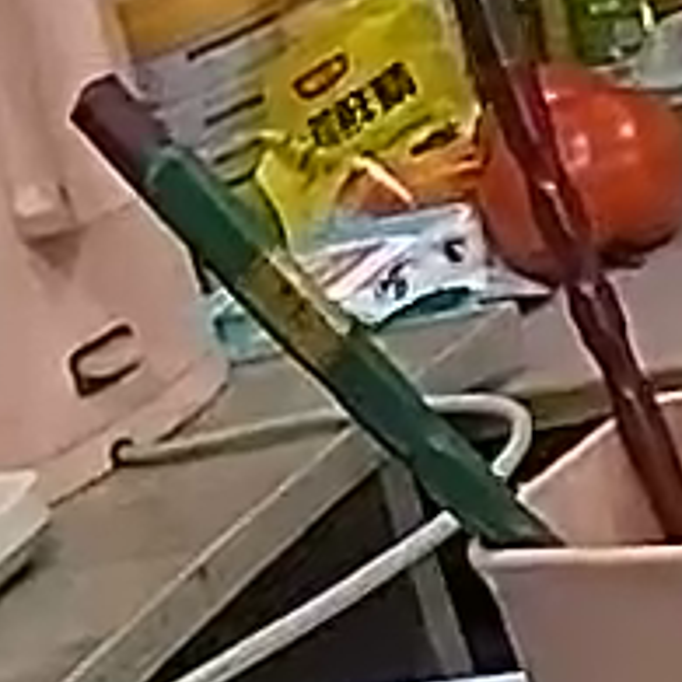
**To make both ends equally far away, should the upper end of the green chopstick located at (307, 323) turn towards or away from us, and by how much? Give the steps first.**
Ends: upper (89, 84); lower (536, 560)
Axis, lower to upper (right, down, forward): [-0.70, -0.70, -0.14]
Result: Turn it 7° away from us

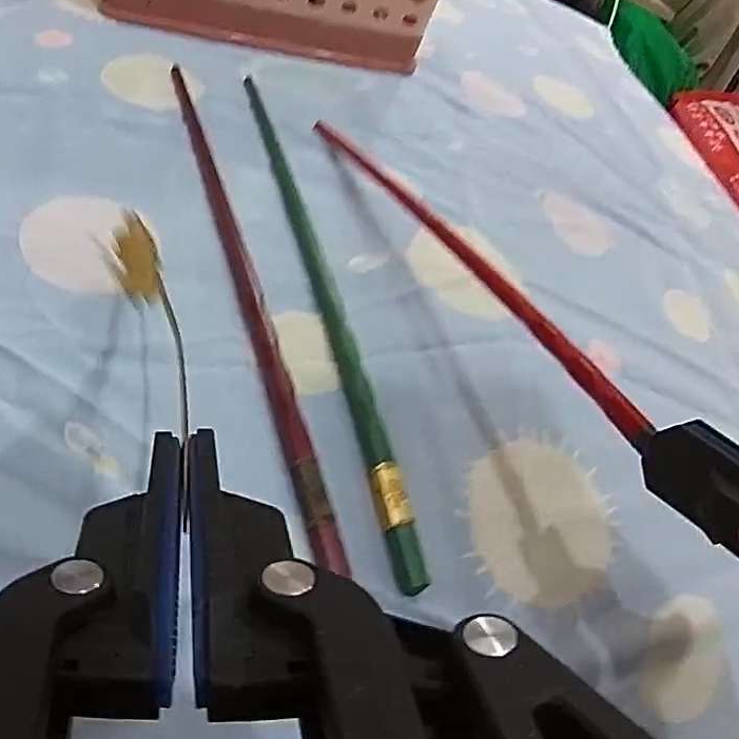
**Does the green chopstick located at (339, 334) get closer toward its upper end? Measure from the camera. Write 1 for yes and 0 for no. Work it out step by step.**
Ends: upper (245, 78); lower (418, 594)
Axis, lower to upper (right, down, forward): [-0.30, -0.84, 0.46]
Result: 0

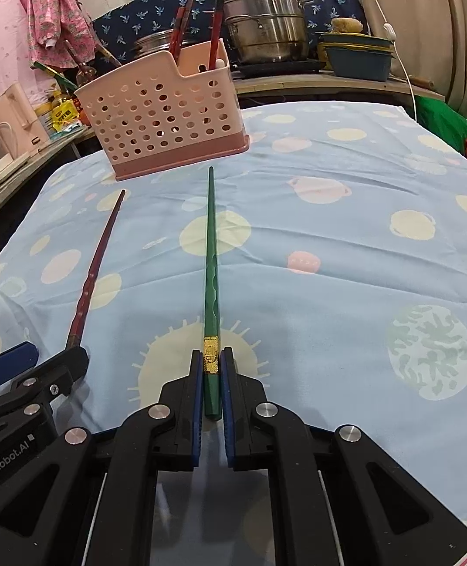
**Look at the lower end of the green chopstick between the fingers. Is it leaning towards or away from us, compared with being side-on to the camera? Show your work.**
Ends: lower (212, 420); upper (211, 166)
Axis, upper to lower (right, down, forward): [0.06, 0.73, -0.69]
Result: Towards us

